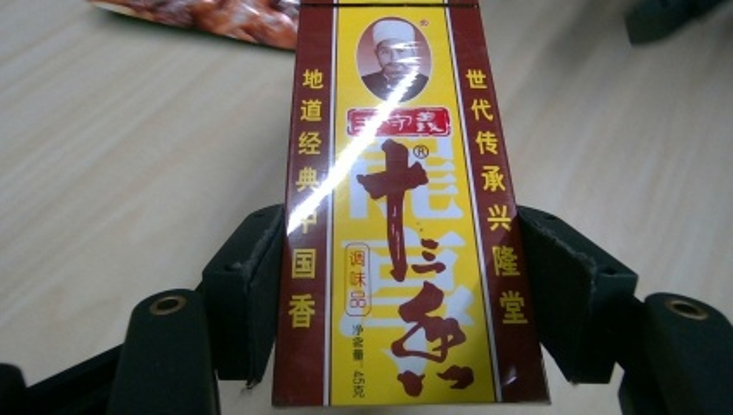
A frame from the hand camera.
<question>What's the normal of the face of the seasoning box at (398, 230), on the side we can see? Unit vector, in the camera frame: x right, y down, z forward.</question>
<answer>[0.01, -0.37, -0.93]</answer>
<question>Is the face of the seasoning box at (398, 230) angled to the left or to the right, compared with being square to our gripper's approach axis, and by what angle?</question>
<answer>to the right by 1°</answer>
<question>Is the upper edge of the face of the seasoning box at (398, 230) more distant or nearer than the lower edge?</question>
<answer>more distant</answer>
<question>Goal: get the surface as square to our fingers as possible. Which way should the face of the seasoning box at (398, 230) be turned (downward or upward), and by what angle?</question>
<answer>turn it downward by 40°</answer>
